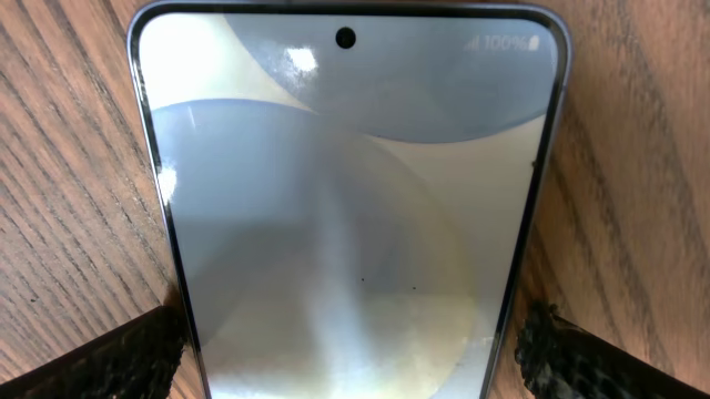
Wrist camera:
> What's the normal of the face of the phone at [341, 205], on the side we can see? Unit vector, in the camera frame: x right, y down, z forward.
x=-0.01, y=0.40, z=-0.92
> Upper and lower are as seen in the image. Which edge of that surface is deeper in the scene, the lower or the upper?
The lower edge
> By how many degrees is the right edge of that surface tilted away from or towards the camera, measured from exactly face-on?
3 degrees towards the camera
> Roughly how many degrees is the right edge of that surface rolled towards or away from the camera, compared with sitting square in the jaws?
0 degrees
